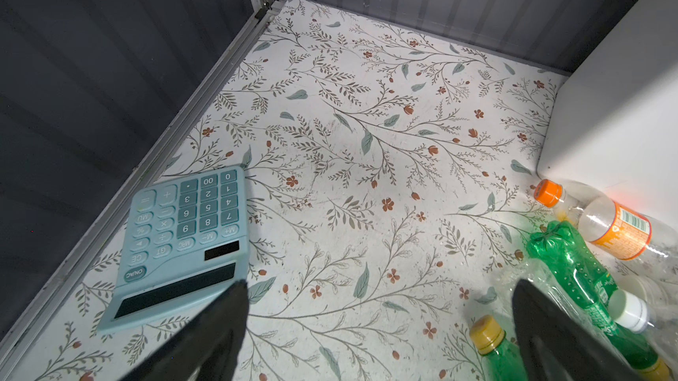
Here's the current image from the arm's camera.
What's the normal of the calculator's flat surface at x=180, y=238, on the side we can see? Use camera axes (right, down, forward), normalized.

(-0.04, -0.48, -0.88)

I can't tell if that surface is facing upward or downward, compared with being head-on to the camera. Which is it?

Upward.

